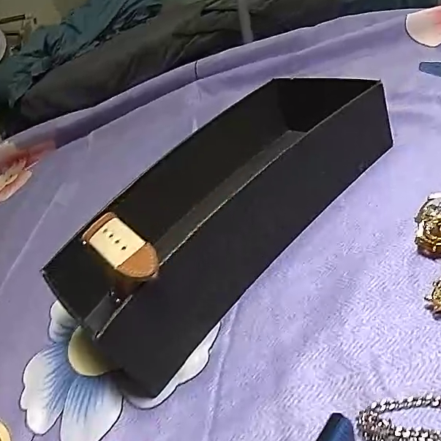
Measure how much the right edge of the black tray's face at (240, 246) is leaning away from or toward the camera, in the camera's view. away from the camera by 39 degrees
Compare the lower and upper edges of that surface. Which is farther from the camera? the lower edge
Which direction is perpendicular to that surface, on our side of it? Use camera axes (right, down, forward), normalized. x=0.58, y=0.19, z=-0.80
